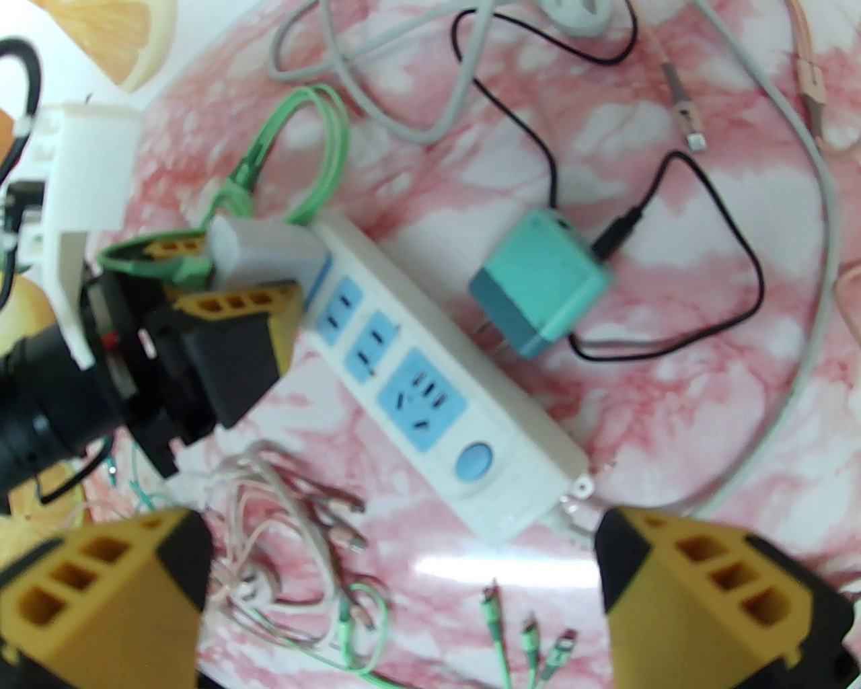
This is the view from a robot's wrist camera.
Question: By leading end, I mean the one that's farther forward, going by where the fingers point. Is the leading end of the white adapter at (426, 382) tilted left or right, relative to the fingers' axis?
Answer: Left.

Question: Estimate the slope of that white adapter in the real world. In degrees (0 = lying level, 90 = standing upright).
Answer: 0 deg.

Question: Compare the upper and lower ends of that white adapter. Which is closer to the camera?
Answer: The lower end.

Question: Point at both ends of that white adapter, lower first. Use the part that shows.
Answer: (554, 527) and (298, 232)

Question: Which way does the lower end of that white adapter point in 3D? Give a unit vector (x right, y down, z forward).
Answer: (0.64, 0.71, -0.31)

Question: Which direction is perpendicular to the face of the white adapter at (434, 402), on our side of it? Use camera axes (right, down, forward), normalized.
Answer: (-0.50, 0.06, -0.86)

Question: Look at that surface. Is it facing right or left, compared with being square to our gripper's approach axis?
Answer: Left.

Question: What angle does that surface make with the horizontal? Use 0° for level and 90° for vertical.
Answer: 2 deg.

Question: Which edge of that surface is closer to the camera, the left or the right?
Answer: The right edge.

